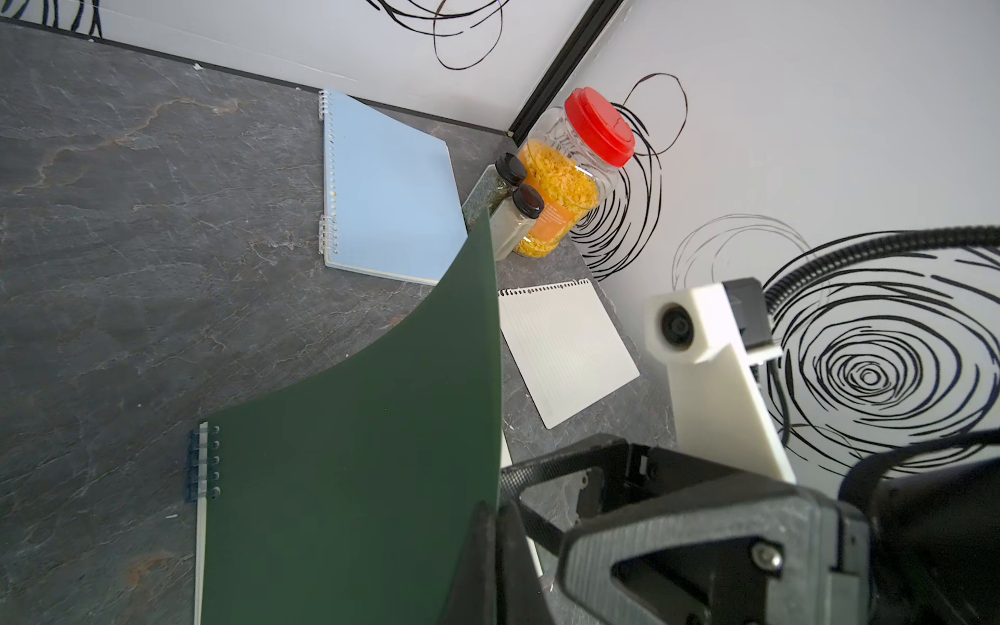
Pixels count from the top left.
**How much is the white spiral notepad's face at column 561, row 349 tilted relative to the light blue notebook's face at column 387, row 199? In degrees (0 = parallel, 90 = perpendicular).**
2 degrees.

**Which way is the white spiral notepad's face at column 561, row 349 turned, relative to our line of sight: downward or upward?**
Upward.

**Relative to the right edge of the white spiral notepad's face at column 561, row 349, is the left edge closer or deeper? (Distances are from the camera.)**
Closer.

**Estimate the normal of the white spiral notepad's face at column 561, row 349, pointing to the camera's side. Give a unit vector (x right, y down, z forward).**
x=0.56, y=-0.48, z=-0.68

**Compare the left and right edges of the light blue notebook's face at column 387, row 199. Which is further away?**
The right edge.

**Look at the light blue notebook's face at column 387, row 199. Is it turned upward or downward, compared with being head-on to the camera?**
Upward.

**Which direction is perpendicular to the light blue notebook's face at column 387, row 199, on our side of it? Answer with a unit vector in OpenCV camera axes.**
x=0.59, y=-0.46, z=-0.66

